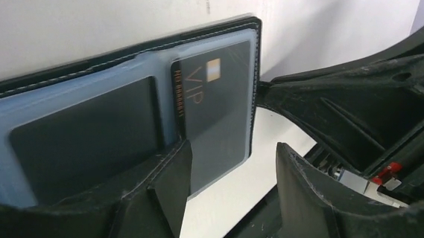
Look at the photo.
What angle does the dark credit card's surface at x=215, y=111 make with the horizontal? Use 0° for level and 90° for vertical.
1 degree
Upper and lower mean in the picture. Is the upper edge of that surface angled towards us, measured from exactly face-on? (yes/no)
Yes
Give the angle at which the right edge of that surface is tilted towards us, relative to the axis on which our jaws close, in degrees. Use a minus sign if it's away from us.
-50
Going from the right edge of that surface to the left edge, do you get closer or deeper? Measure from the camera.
Closer
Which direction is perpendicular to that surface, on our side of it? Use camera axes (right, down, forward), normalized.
x=0.69, y=0.38, z=-0.61
